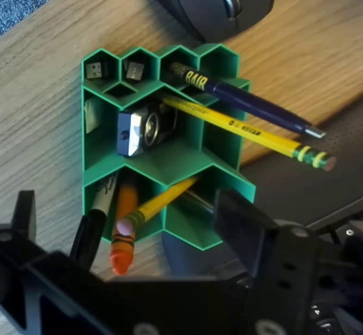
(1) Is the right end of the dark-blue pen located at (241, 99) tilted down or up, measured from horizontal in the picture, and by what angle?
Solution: down by 24 degrees
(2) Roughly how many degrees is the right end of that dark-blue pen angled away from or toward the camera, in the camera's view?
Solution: toward the camera by 38 degrees
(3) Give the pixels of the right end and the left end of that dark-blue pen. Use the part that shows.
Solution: (323, 136) and (169, 67)
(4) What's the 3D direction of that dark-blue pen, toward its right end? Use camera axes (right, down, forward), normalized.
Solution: (0.61, 0.51, -0.61)
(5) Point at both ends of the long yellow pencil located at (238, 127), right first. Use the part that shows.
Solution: (334, 166) and (158, 94)
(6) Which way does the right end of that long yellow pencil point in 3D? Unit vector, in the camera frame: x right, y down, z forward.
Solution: (0.62, 0.42, -0.66)
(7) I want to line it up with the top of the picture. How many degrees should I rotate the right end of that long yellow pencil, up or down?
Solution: turn it up by 22 degrees
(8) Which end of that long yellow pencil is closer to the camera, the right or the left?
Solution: the right end
